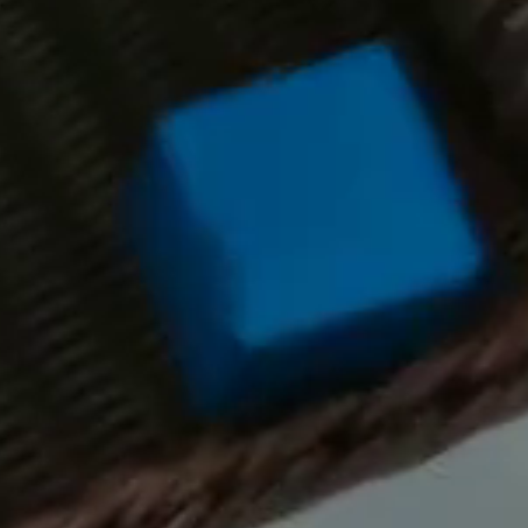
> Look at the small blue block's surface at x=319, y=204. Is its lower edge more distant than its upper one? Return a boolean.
false
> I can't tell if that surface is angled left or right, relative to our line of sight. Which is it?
right
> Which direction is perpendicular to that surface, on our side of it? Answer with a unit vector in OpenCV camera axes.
[0.17, -0.36, -0.92]
